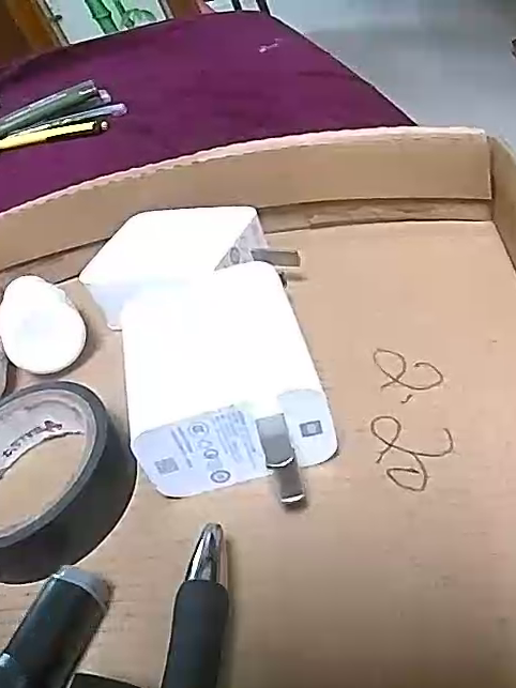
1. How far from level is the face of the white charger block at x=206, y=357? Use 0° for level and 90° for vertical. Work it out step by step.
Normal (right, down, forward): (-0.27, -0.73, -0.63)
Up: (-0.23, -0.73, -0.64)
Result: 2°
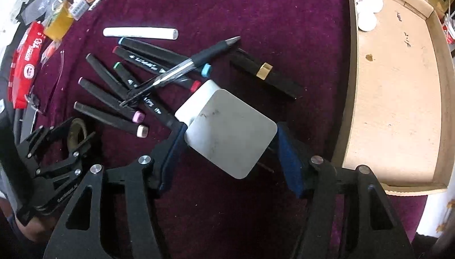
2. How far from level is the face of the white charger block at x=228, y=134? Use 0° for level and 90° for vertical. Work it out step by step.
Normal (right, down, forward): (-0.13, -0.03, -0.99)
Up: (-0.14, -0.09, -0.99)
Result: 3°
